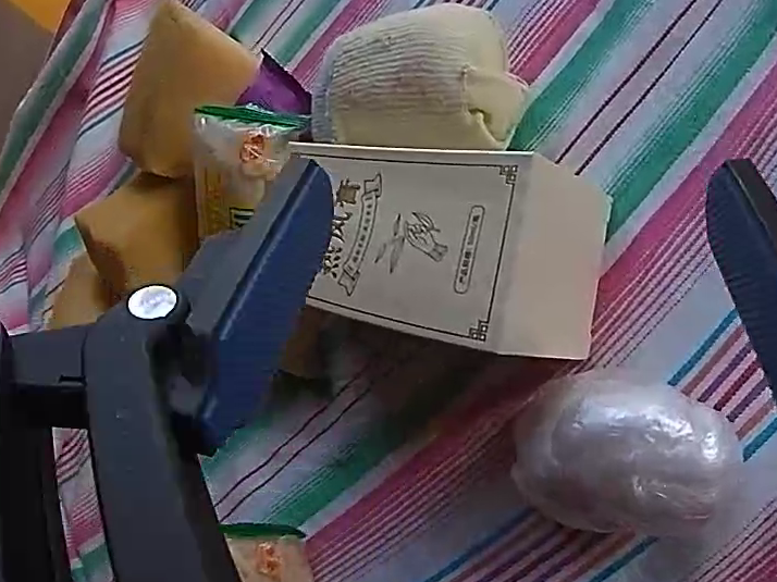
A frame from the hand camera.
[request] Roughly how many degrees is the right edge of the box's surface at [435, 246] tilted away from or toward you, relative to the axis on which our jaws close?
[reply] 30 degrees toward me
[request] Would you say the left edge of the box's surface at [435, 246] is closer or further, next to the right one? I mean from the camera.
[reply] further
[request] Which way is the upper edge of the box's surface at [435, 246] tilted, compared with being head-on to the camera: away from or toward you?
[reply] away from me
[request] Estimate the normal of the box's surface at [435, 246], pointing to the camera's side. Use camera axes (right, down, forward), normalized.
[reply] [-0.64, -0.17, -0.75]
